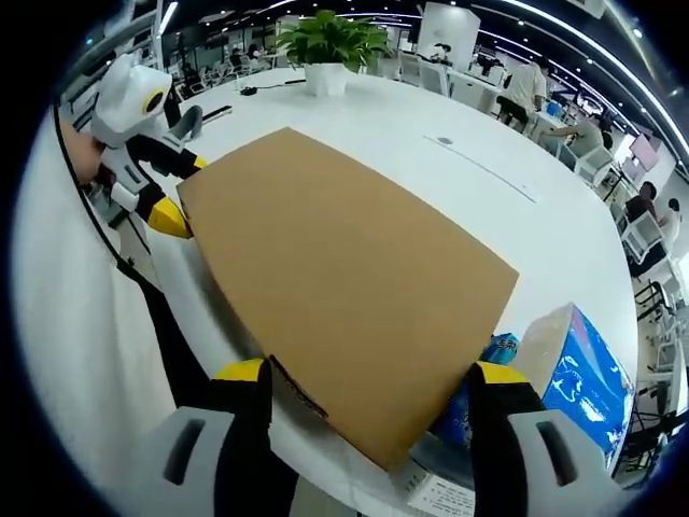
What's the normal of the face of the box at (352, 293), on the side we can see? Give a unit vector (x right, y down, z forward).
[-0.03, -0.56, -0.83]
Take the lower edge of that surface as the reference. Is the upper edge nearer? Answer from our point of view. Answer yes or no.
No
